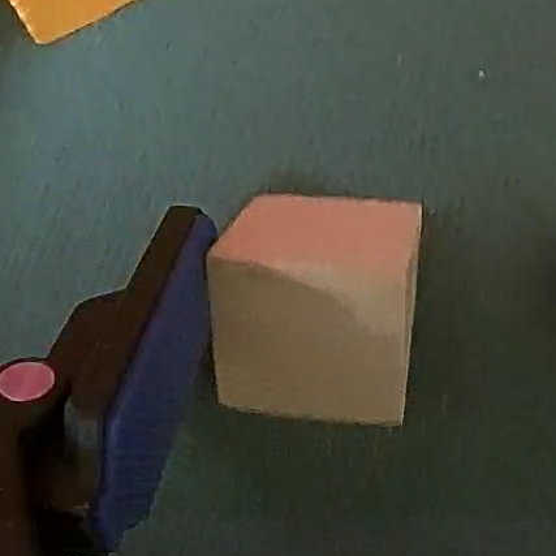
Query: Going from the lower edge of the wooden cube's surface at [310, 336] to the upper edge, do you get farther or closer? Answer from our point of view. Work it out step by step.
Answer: Normal (right, down, forward): [-0.25, 0.43, -0.87]
Result: closer
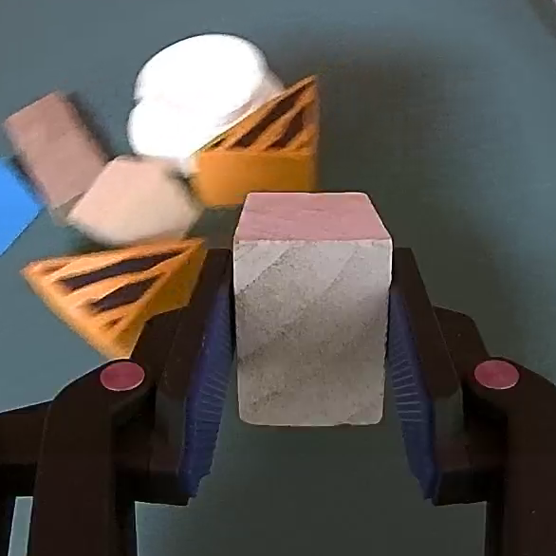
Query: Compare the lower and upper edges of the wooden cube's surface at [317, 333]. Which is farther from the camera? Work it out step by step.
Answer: Normal (right, down, forward): [-0.06, 0.42, -0.91]
Result: lower
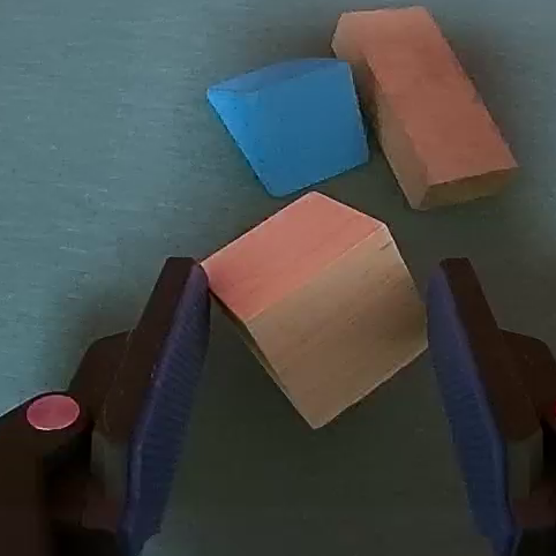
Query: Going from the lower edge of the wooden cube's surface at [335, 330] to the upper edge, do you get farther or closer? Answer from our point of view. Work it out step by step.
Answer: Normal (right, down, forward): [0.36, 0.37, -0.85]
Result: closer
